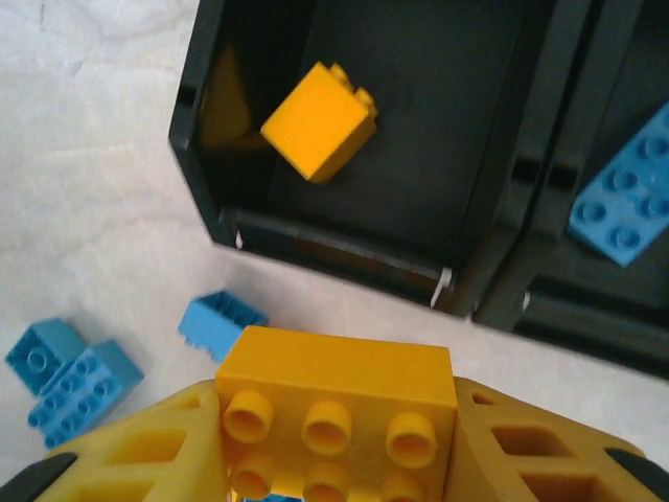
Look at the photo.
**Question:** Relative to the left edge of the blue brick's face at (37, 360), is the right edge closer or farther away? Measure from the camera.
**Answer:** closer

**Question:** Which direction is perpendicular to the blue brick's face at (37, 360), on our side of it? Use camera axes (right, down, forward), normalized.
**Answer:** (-0.14, 0.03, -0.99)

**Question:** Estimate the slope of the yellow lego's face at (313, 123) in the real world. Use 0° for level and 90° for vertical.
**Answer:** 6 degrees

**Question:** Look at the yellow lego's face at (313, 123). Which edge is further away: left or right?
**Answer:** left

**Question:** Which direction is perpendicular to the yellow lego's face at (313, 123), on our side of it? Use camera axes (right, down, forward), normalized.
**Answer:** (-0.12, 0.09, -0.99)

